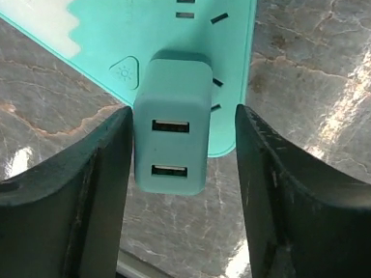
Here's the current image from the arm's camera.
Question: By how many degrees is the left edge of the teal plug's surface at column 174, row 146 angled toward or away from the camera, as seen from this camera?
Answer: 5 degrees away from the camera.

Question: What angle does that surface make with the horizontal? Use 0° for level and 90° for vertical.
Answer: 12 degrees.

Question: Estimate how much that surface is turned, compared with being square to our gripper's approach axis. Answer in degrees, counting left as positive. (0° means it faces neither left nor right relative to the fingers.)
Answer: 3

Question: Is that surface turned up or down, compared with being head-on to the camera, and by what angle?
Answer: 29 degrees down.

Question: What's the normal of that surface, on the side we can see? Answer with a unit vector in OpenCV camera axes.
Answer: (-0.05, 0.47, -0.88)

